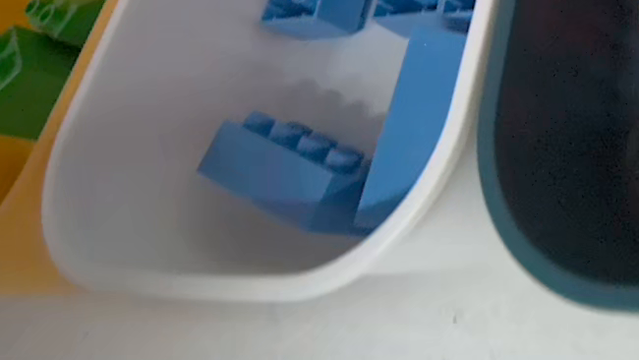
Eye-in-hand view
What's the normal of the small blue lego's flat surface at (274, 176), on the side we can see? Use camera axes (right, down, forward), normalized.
[-0.74, -0.20, -0.64]
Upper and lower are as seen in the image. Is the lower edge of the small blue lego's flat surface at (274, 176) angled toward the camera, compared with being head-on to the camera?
yes
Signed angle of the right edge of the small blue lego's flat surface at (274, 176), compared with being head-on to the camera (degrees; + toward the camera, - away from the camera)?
52
